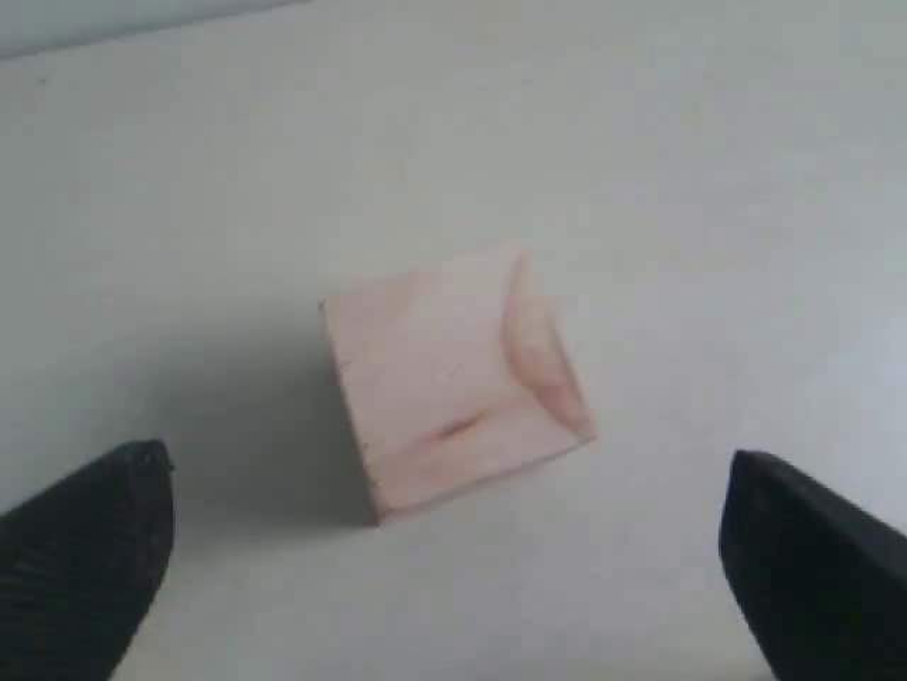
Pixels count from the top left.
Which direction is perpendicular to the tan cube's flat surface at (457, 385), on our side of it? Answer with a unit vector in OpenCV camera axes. x=0.09, y=-0.27, z=-0.96
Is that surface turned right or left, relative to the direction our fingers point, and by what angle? Right by 6 degrees
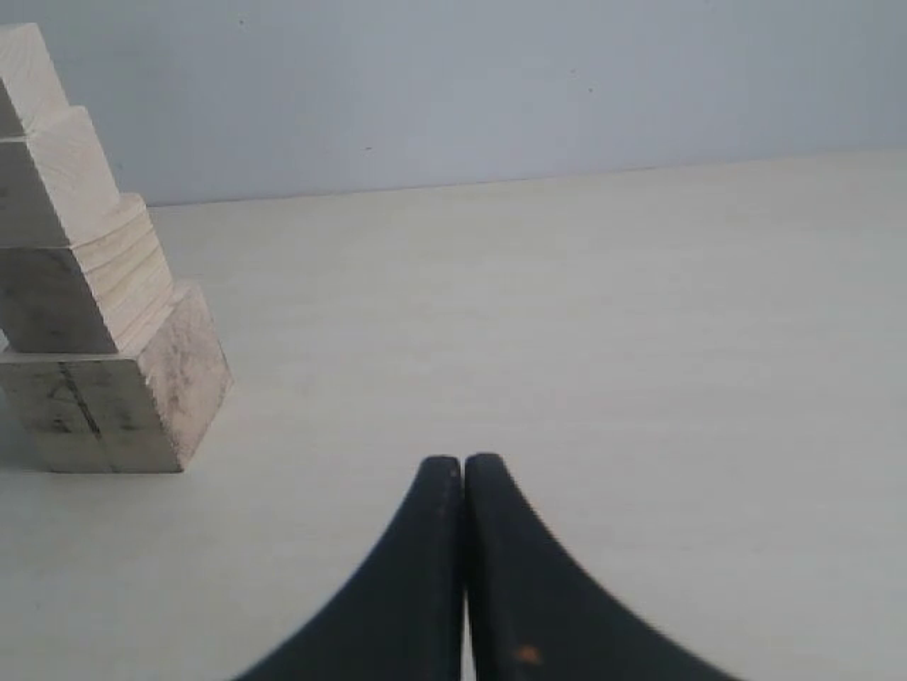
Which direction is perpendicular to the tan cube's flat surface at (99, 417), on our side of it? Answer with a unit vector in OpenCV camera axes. x=-0.06, y=0.61, z=-0.79
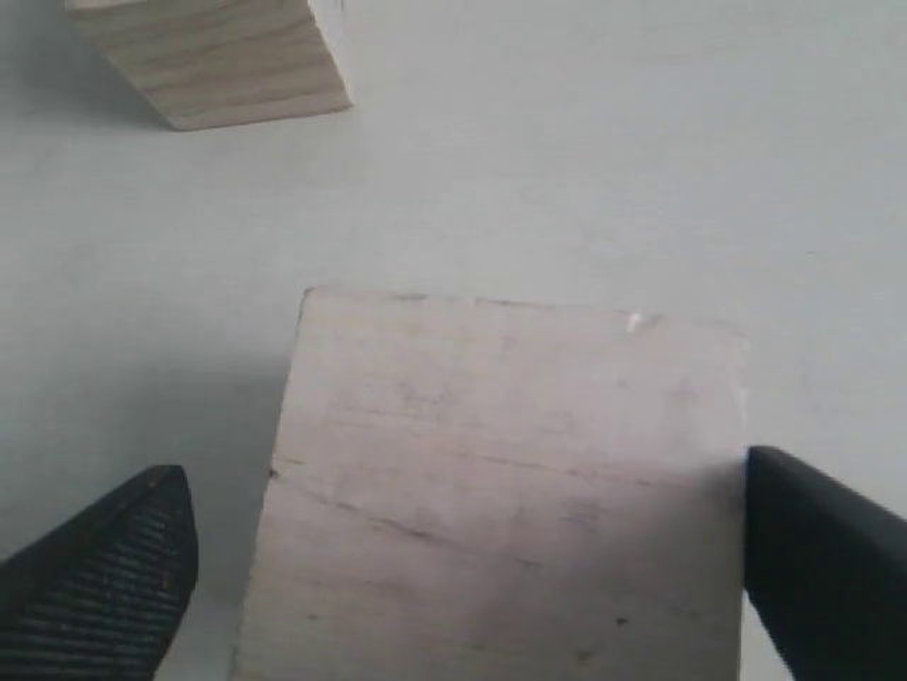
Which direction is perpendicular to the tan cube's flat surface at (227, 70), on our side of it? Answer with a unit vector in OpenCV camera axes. x=0.07, y=0.98, z=-0.17
